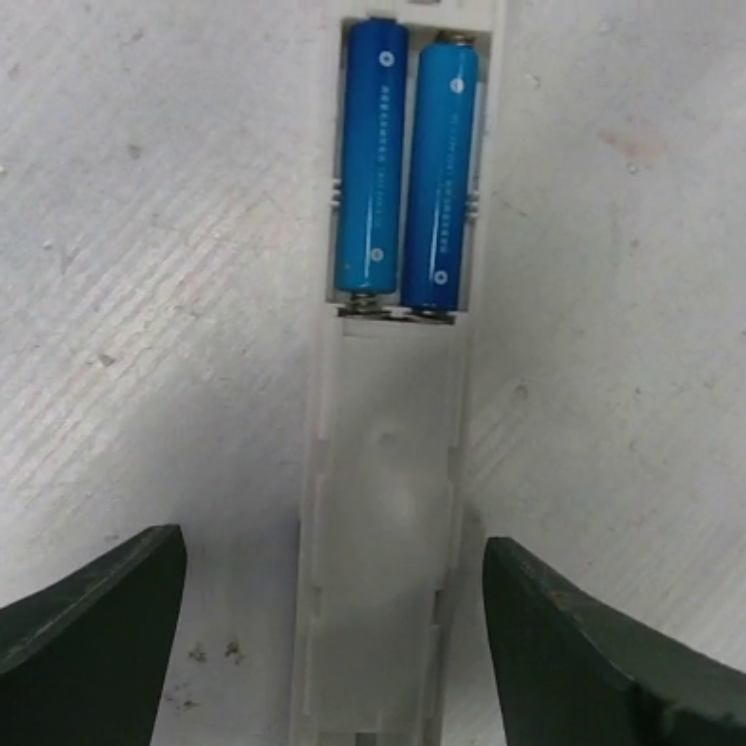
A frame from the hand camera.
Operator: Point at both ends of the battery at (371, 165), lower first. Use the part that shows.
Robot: (365, 295) and (377, 19)
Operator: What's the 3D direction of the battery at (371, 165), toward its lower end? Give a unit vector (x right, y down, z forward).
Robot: [-0.04, 1.00, -0.01]
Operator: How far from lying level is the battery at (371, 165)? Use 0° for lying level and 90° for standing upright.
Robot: 4°
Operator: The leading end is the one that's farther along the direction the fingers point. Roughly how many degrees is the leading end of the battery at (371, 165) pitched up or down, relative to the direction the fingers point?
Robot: up by 46°
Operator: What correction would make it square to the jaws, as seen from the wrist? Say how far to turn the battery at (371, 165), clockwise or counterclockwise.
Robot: turn it counterclockwise by 3°
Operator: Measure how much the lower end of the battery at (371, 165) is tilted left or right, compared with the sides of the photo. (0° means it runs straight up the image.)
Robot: left by 3°
